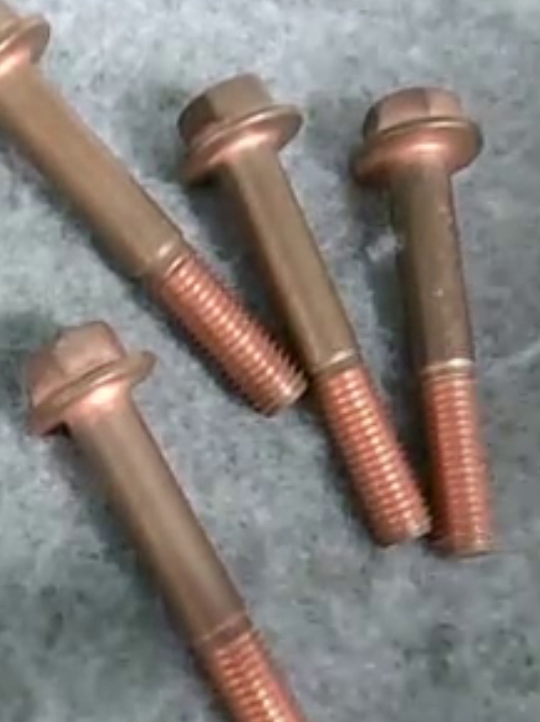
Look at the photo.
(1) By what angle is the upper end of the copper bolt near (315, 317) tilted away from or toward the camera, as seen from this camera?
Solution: Away by 12°.
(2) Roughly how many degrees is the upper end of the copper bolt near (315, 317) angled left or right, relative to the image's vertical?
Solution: Left by 23°.
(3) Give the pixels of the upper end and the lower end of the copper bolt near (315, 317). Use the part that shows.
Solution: (218, 84) and (408, 540)
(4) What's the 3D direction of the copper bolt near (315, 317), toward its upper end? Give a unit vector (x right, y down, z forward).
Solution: (-0.38, -0.91, 0.18)
